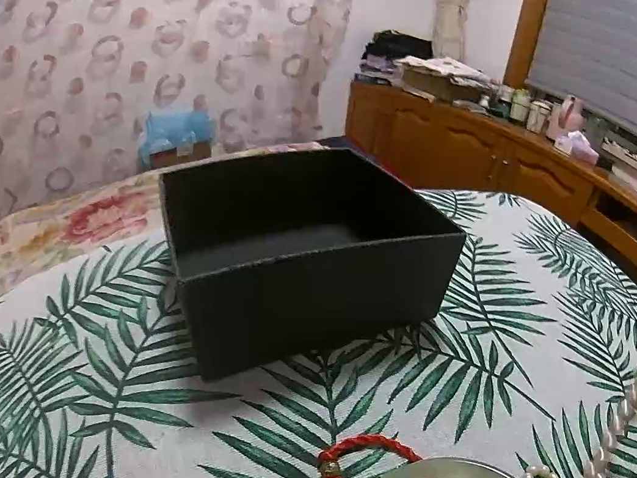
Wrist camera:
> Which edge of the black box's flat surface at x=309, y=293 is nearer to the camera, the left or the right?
The left edge
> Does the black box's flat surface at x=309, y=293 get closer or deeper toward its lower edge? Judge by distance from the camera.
Deeper
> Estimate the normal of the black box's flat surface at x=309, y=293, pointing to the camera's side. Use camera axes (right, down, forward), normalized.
(0.38, 0.50, -0.77)
